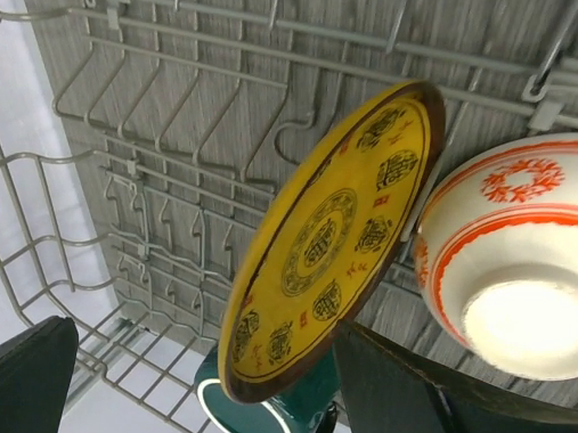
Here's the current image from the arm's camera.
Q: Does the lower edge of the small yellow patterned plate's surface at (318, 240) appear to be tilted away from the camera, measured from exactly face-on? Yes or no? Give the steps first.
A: Normal (right, down, forward): x=0.77, y=0.46, z=-0.44
Result: Yes.
